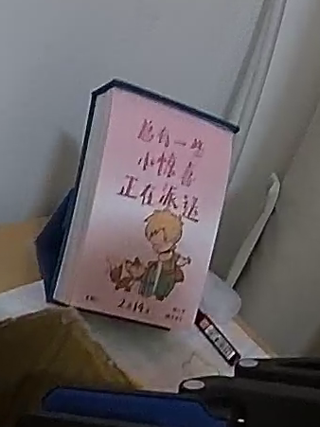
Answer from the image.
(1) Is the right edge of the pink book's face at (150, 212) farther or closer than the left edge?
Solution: farther
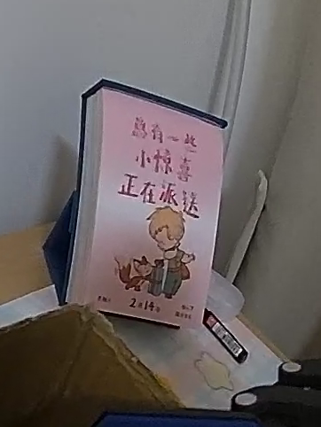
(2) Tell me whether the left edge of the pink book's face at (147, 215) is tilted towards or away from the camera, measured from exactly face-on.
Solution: towards the camera
